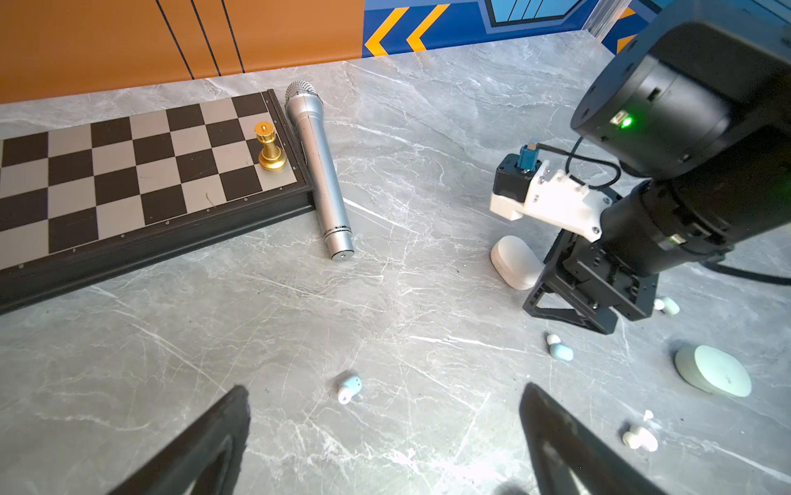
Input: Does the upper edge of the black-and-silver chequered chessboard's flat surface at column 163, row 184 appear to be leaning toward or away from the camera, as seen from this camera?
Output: away
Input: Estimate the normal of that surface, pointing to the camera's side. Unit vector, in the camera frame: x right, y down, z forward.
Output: [0.17, -0.44, -0.88]
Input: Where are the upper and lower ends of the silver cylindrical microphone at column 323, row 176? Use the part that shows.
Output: column 297, row 80 and column 345, row 259
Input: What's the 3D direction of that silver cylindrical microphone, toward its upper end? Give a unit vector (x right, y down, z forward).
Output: [-0.32, -0.89, 0.32]
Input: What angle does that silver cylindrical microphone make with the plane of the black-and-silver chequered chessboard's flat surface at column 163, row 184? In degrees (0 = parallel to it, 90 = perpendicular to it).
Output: 3 degrees
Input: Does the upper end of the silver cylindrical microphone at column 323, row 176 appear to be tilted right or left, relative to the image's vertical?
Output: left
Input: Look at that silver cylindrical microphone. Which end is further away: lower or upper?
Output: upper
